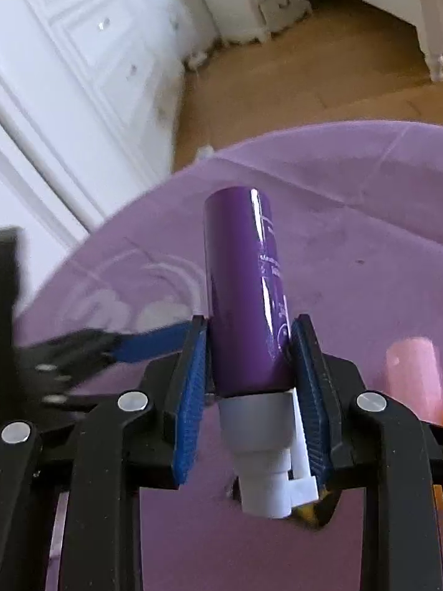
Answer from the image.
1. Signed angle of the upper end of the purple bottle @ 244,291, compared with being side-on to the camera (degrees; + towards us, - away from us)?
-25
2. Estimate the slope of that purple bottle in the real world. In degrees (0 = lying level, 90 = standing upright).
13 degrees
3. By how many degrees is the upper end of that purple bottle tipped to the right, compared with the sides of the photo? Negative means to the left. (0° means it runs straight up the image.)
-6
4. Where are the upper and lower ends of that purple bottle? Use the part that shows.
233,187 and 255,394
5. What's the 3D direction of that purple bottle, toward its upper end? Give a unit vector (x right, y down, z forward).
(-0.07, -0.92, 0.39)
